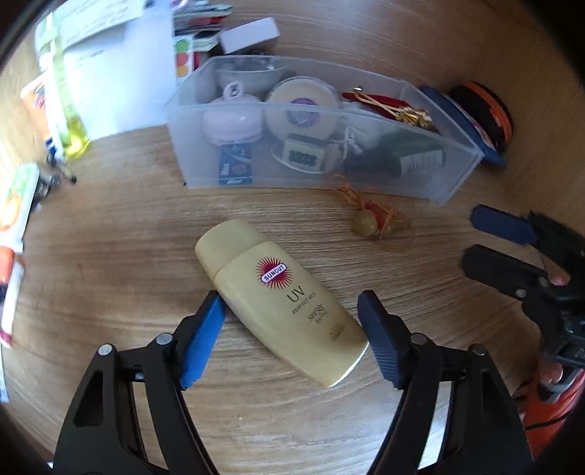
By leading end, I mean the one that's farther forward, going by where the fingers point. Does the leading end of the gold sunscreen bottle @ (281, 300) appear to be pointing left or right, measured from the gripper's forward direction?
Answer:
left
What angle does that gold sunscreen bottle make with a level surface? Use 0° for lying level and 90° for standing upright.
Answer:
3°
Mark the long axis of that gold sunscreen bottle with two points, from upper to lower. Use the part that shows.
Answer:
(214, 225) and (352, 369)
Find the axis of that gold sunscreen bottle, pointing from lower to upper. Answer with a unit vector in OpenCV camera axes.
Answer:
x=-0.69, y=-0.67, z=0.27
